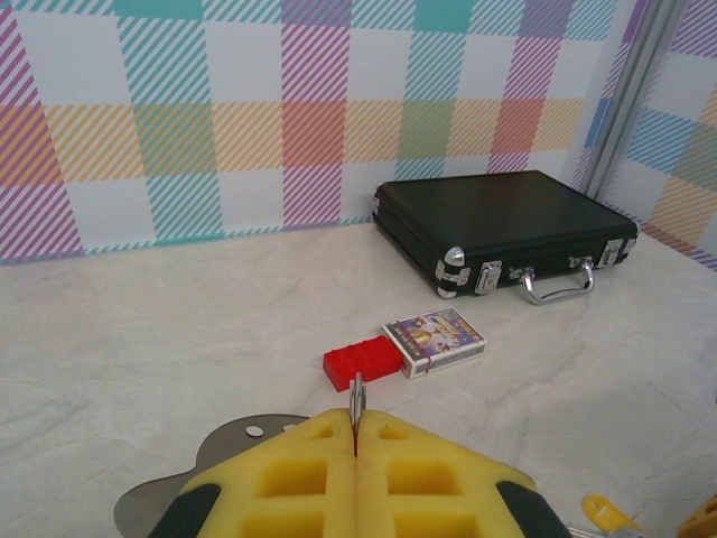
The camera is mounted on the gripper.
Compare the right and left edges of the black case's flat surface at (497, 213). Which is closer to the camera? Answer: the left edge
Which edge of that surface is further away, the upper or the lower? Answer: the upper edge
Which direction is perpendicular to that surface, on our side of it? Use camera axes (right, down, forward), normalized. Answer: (0.09, -0.83, -0.55)
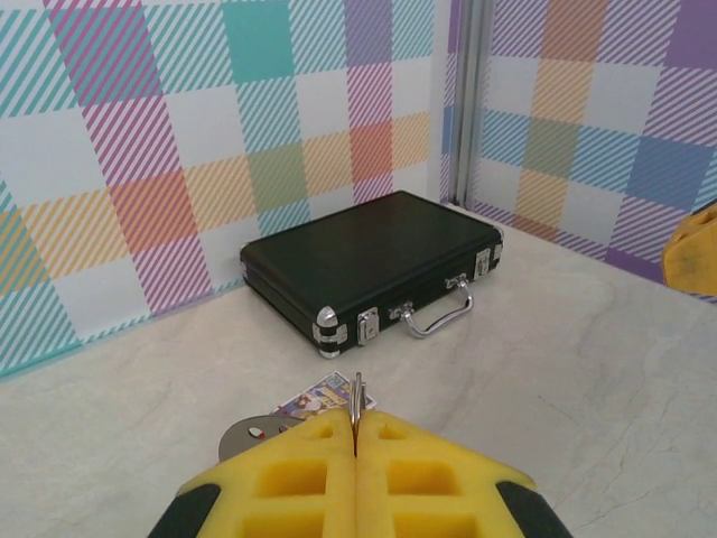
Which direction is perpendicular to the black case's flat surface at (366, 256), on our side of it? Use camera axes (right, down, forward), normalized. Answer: (-0.02, -0.85, -0.52)
